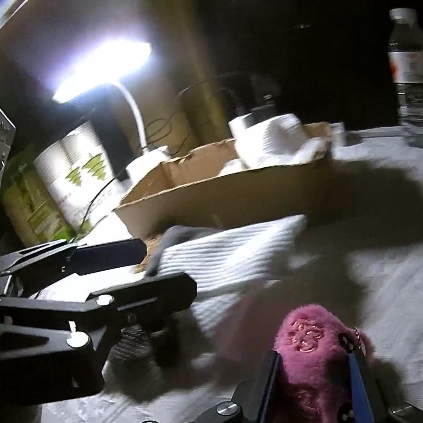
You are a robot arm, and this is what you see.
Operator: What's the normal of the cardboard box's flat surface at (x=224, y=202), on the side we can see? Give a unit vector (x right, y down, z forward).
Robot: [-0.33, 0.68, -0.65]
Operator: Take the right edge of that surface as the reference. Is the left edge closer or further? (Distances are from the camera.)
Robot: Further.
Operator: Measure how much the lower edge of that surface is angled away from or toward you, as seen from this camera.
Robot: Away from me by 44 degrees.
